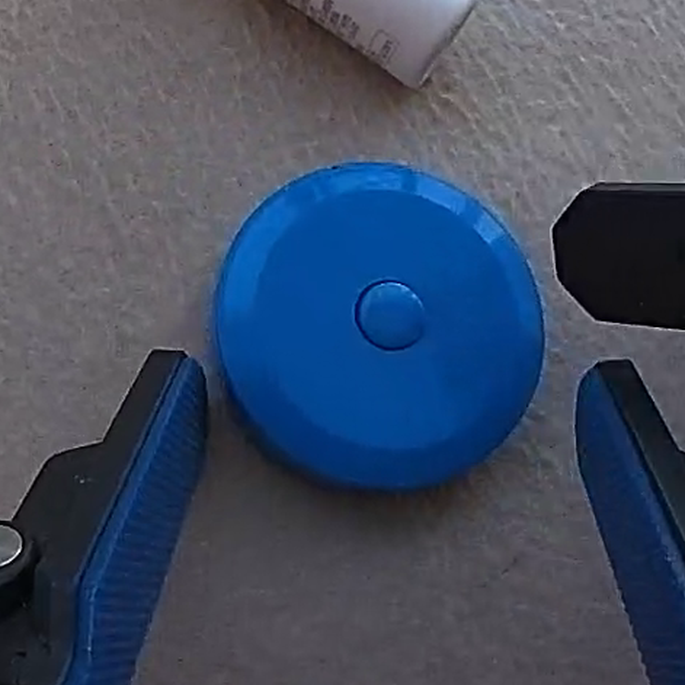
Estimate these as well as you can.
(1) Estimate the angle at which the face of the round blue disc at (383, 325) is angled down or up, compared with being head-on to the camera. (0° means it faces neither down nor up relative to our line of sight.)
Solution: Up by 9 deg
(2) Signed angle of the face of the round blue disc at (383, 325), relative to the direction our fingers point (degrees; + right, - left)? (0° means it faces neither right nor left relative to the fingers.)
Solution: 12
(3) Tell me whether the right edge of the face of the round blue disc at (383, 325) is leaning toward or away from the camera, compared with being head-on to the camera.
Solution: Away from the camera
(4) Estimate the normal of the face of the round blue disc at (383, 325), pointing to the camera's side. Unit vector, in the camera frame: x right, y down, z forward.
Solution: x=0.13, y=-0.13, z=-0.98
